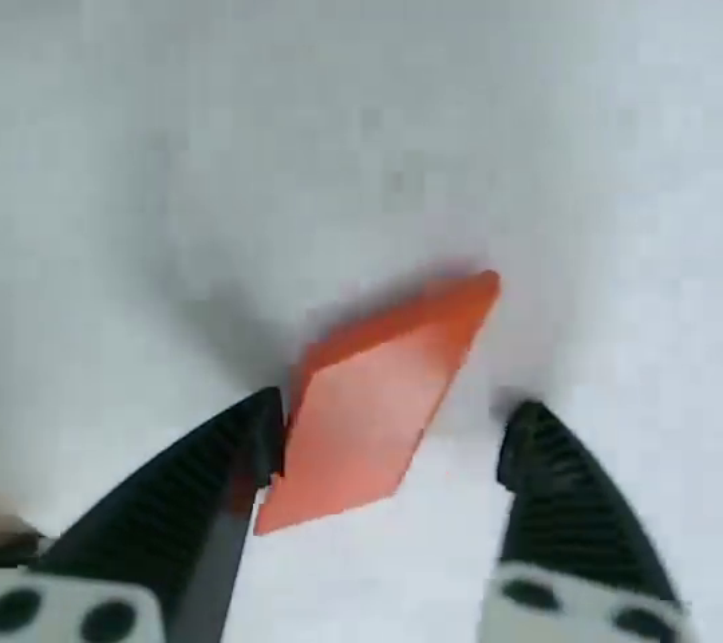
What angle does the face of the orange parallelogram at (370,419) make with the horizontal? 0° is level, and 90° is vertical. 3 degrees.
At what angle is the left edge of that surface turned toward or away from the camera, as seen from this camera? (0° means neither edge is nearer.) Toward the camera by 5 degrees.
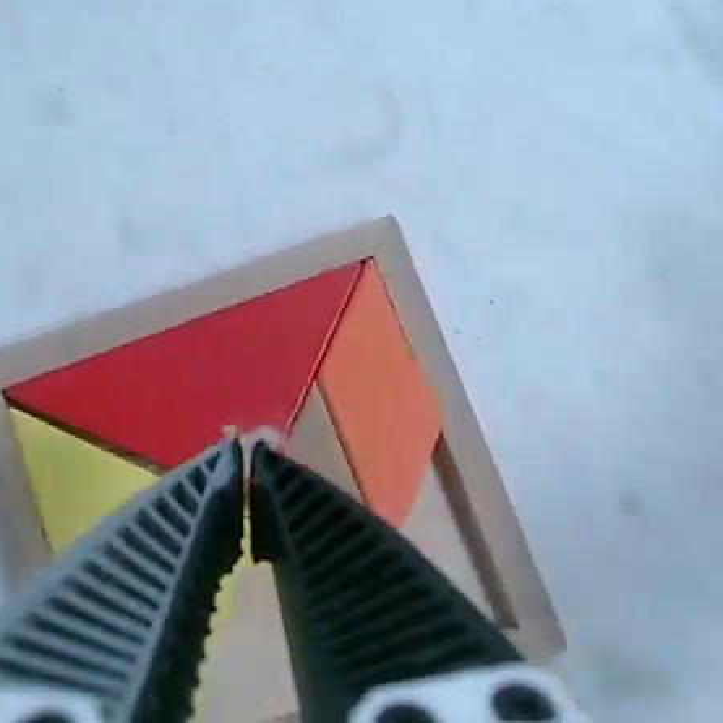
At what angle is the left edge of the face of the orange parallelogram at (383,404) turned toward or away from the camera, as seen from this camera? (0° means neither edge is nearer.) Toward the camera by 16 degrees.
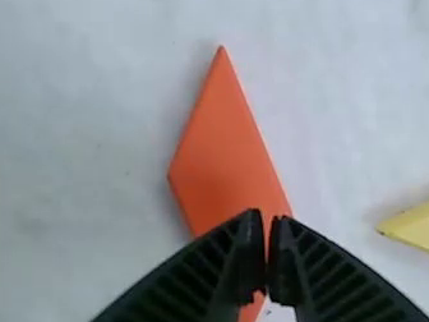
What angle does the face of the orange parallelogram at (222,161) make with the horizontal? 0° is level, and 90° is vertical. 1 degree.
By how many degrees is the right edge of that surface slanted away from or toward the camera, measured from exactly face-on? Toward the camera by 3 degrees.
